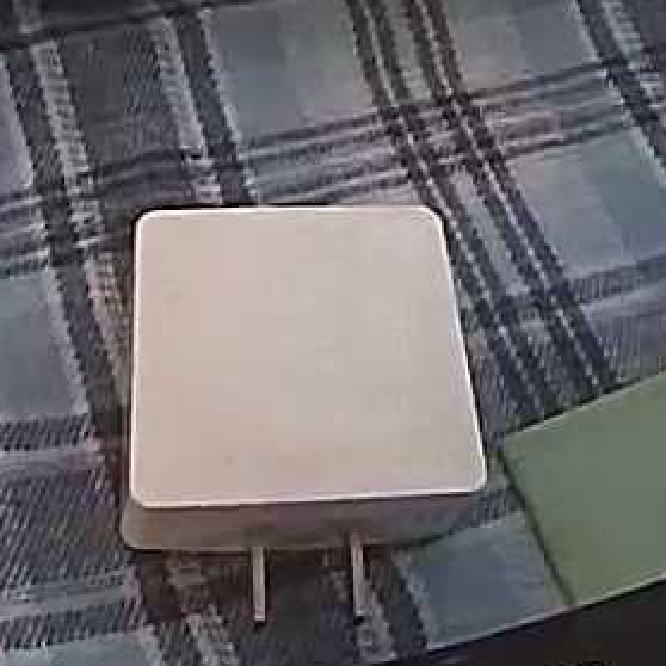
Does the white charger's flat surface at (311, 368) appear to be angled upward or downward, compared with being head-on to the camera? Up
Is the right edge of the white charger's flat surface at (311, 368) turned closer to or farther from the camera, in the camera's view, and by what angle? 10° farther
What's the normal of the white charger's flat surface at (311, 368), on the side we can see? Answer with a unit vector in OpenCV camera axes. x=0.17, y=-0.45, z=-0.88
